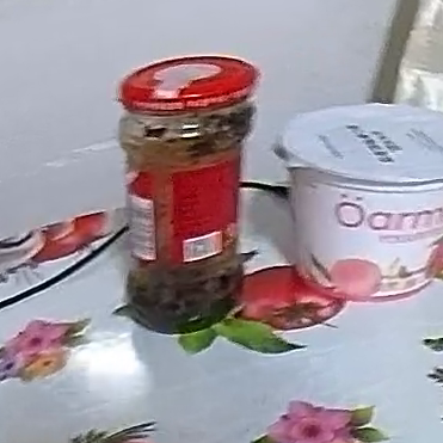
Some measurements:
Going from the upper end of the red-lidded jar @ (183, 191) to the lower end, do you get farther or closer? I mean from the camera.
farther
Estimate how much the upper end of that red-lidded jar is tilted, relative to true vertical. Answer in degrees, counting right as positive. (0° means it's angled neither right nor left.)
1
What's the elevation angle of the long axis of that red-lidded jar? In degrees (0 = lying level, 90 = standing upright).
89 deg
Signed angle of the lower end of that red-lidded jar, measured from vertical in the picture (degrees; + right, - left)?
-1
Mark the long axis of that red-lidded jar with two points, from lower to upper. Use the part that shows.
(186, 328) and (191, 56)
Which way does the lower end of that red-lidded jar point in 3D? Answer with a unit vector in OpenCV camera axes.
[0.02, 0.89, 0.46]
